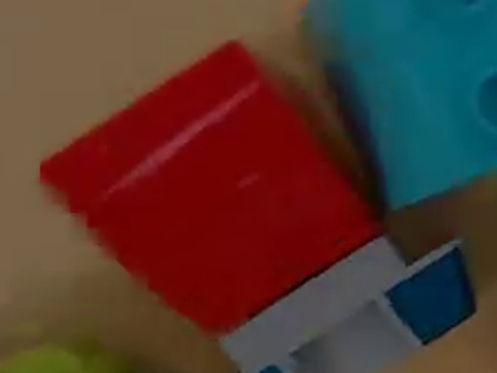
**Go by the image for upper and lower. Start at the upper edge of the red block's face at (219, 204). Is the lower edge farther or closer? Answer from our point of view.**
Farther

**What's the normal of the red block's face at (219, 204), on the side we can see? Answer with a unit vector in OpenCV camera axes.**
[0.04, 0.32, -0.95]

